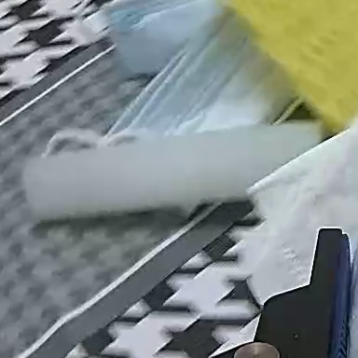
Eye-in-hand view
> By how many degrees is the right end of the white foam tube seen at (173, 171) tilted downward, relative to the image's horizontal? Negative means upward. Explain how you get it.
Ends: right (323, 145); left (24, 194)
Result: -9
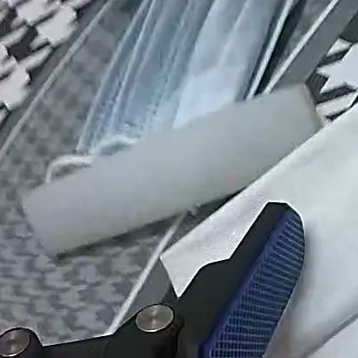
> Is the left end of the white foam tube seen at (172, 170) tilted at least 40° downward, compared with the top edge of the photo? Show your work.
Ends: left (32, 233); right (315, 108)
Result: no
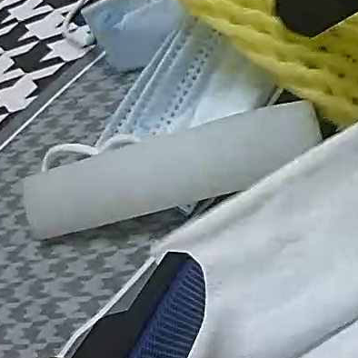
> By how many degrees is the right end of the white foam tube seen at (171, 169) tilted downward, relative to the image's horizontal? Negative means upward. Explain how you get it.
Ends: right (318, 123); left (26, 215)
Result: -17
